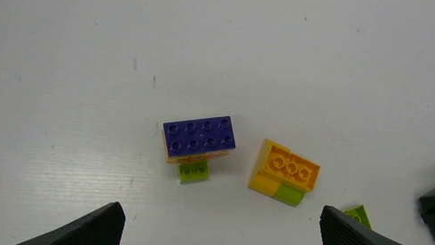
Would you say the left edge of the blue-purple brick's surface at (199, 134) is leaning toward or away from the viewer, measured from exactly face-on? Toward
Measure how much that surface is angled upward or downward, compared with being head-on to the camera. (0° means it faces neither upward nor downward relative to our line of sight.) 11° up
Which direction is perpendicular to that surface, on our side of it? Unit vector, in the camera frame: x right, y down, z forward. (0.22, -0.23, -0.95)
